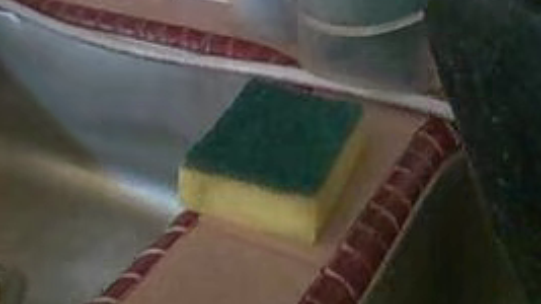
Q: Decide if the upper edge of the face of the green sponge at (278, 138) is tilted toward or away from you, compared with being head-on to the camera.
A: Away
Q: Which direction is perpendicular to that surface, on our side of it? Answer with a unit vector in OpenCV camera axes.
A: (0.02, -0.83, -0.56)
